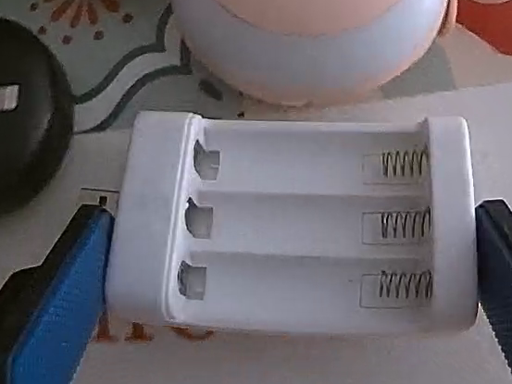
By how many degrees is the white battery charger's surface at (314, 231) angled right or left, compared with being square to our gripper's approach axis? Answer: Left by 8 deg
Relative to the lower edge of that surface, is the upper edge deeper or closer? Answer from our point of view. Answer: Deeper
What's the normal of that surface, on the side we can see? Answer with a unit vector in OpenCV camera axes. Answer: x=-0.15, y=-0.25, z=-0.96
